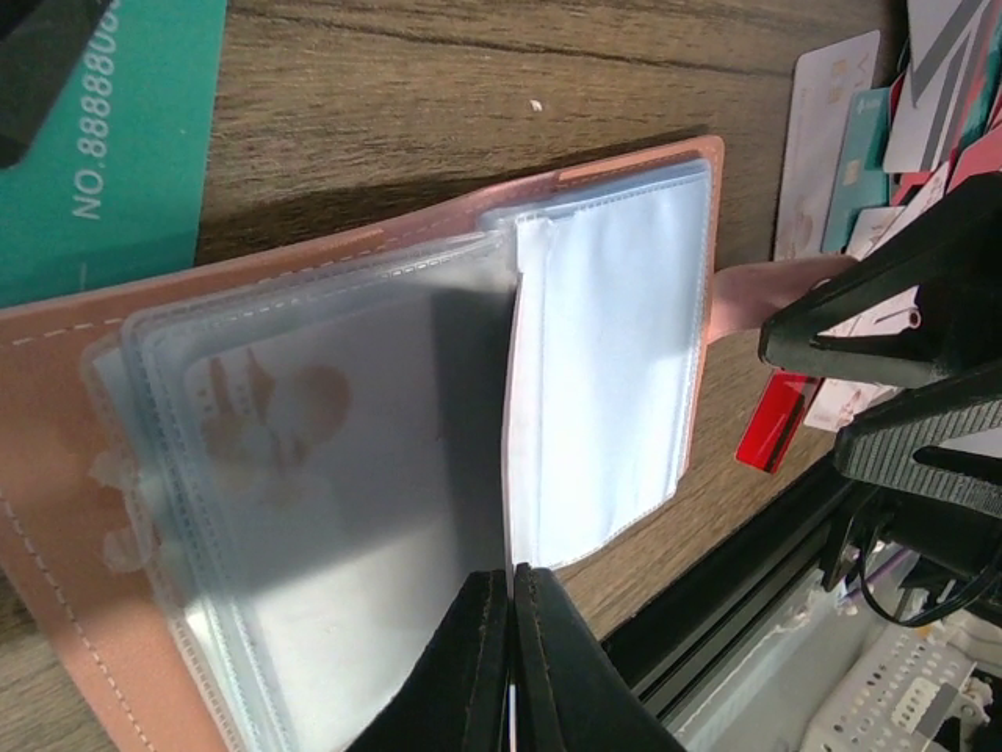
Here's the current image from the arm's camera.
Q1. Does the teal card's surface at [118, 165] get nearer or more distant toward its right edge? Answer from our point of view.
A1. more distant

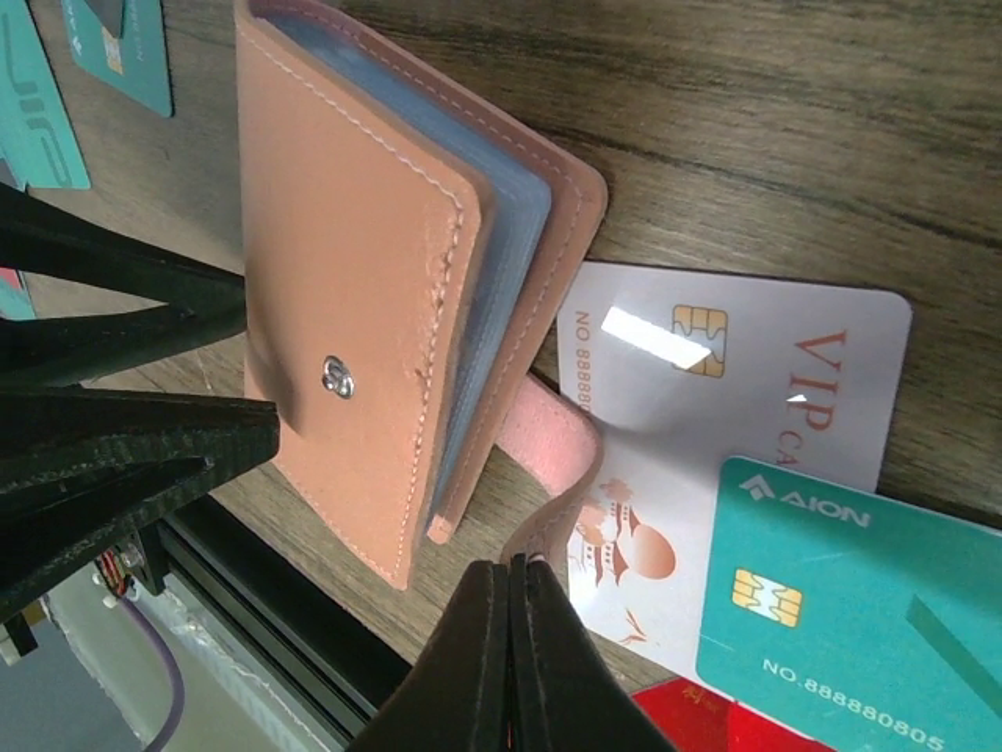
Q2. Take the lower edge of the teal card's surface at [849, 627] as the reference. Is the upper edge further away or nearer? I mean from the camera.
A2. nearer

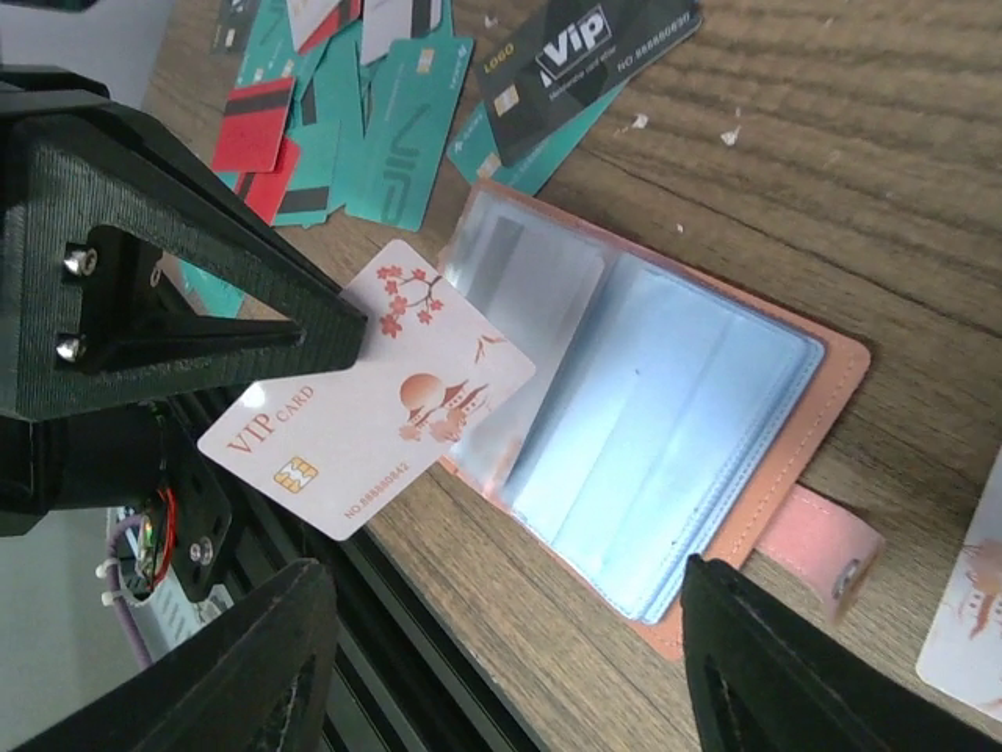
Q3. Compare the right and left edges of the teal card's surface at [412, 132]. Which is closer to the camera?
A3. right

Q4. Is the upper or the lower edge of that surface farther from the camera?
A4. upper

